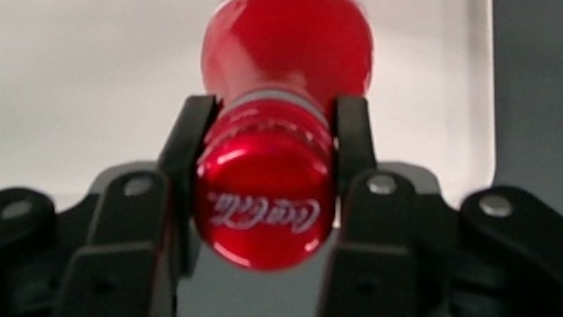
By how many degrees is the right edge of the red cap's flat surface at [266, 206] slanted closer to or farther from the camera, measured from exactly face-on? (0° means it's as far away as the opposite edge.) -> Closer by 4 degrees.
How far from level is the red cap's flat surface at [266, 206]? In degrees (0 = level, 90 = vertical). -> 5 degrees.
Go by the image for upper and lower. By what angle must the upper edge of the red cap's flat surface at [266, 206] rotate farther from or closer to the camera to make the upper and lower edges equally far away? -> Turn it farther from the camera by 28 degrees.
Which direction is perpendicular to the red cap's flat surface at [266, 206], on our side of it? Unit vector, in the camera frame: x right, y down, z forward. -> [-0.04, 0.41, -0.91]
